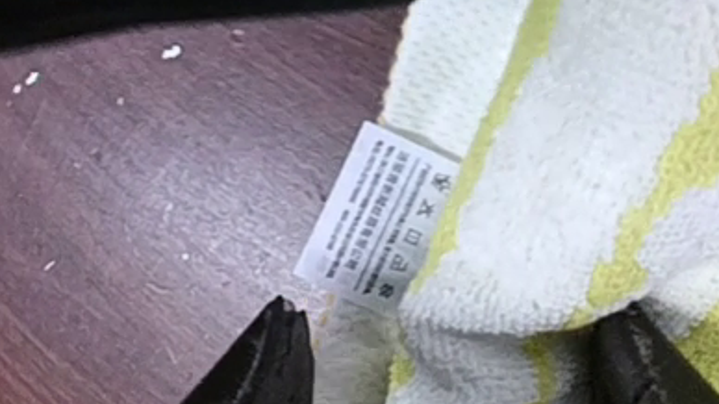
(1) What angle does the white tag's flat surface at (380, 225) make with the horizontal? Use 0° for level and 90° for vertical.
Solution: 3 degrees
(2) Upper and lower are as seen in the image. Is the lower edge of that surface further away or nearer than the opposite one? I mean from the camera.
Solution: Further away
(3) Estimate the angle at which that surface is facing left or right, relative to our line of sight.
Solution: Left by 20 degrees
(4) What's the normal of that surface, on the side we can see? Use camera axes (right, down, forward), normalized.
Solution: (-0.38, 0.12, -0.92)
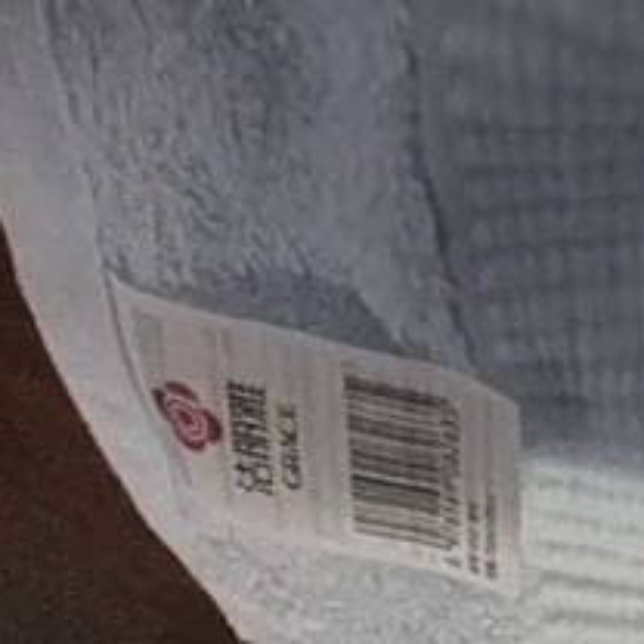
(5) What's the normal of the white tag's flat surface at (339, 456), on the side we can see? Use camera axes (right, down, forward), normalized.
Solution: (-0.33, 0.51, -0.79)
